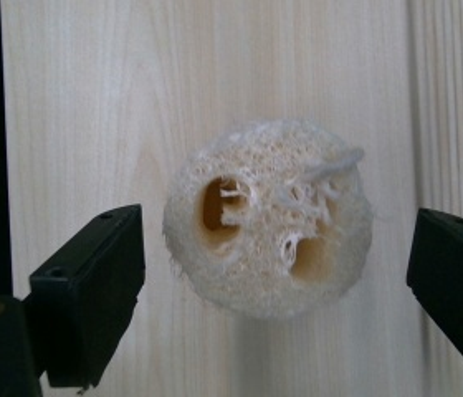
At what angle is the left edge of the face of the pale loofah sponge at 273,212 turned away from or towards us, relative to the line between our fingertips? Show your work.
Normal (right, down, forward): x=-0.08, y=0.15, z=-0.99
Line between the fingertips: x=1.00, y=0.01, z=-0.02
Result: 3 degrees away from us
